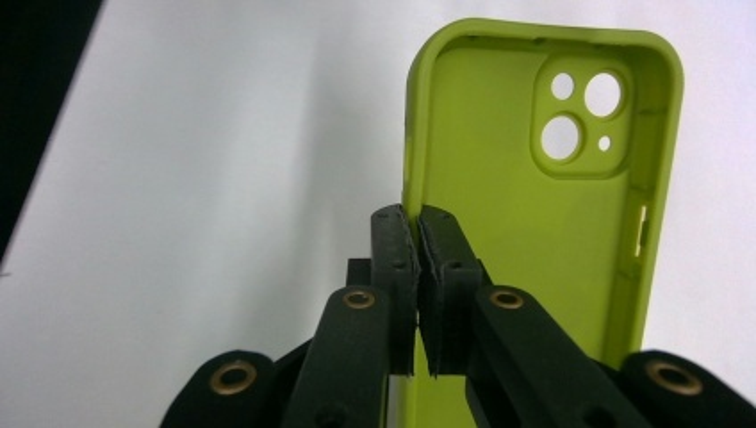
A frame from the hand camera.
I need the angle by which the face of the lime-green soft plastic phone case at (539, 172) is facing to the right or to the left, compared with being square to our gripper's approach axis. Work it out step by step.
Normal (right, down, forward): x=0.12, y=0.17, z=-0.98
Fingers: x=-0.01, y=-0.31, z=0.95
Result: Right by 7 degrees.

